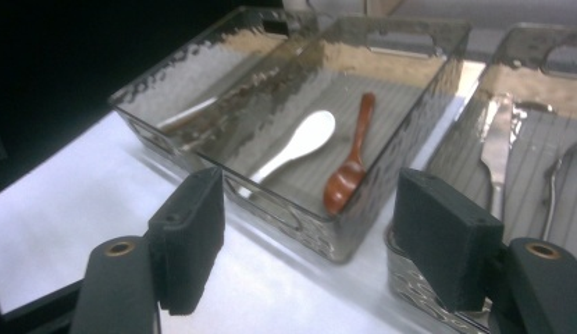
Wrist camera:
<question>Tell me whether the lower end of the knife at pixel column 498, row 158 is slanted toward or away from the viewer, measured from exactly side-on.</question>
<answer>toward the viewer</answer>
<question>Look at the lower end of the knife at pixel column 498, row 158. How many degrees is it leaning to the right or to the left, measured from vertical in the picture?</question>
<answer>3° to the left</answer>
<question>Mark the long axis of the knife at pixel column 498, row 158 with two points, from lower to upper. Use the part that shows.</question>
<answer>column 494, row 219 and column 501, row 95</answer>
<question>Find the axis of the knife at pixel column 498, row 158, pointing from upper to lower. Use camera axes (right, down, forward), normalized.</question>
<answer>x=-0.41, y=0.74, z=-0.54</answer>
